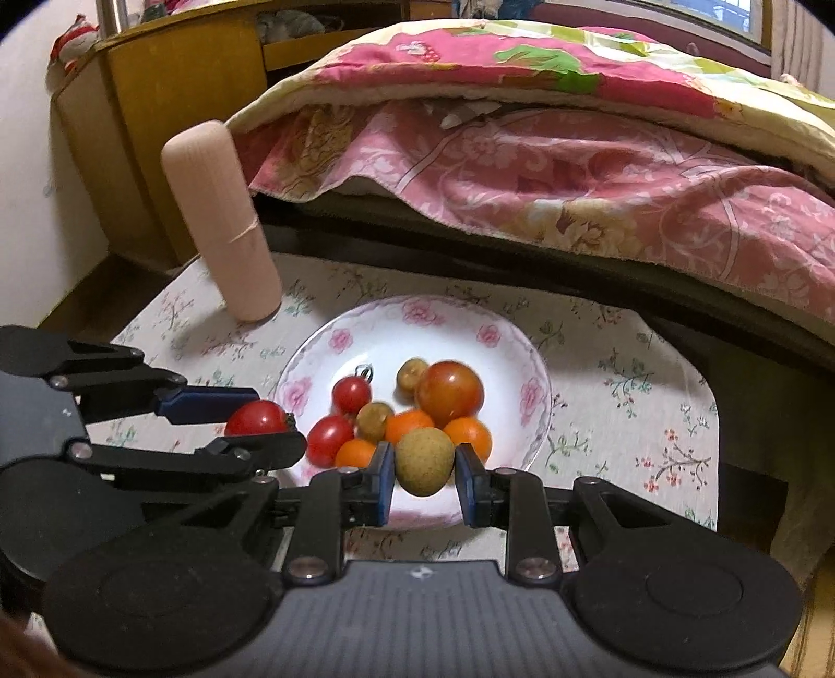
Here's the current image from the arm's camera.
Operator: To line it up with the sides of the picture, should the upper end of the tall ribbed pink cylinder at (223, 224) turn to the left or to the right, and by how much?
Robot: turn it 22° right
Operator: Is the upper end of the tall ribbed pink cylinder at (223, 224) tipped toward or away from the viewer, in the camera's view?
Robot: toward
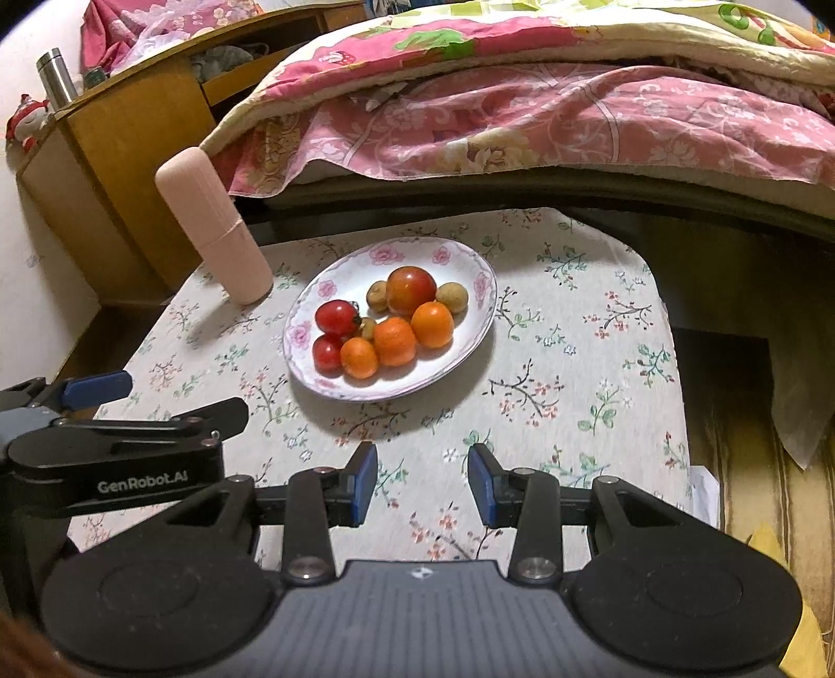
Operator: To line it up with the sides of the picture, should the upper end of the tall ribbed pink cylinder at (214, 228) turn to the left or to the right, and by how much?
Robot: turn it 31° right
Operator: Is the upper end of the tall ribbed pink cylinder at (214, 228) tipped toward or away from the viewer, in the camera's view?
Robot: toward
